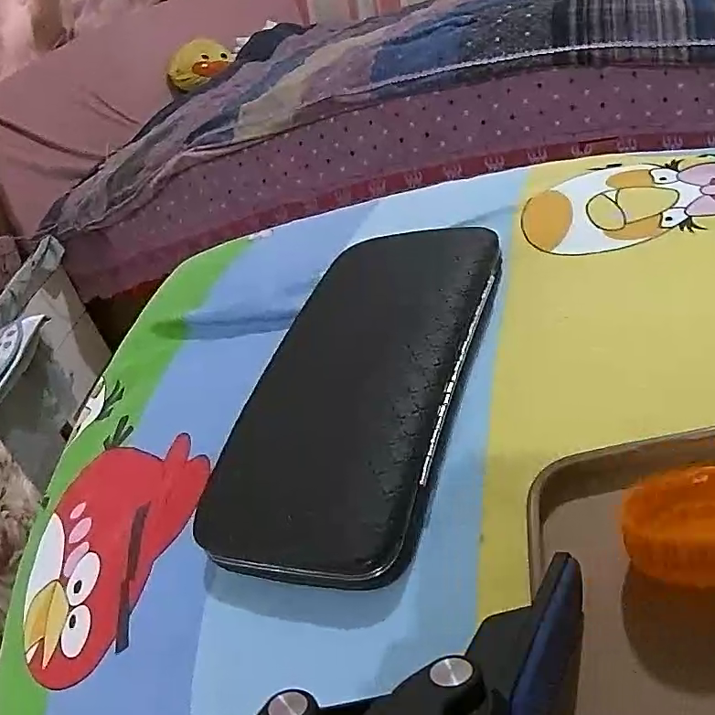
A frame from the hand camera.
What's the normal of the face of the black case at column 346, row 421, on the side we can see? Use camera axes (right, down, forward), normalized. x=-0.38, y=-0.71, z=-0.60
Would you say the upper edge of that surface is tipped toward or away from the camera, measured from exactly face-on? Away
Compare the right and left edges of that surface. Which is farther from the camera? Left
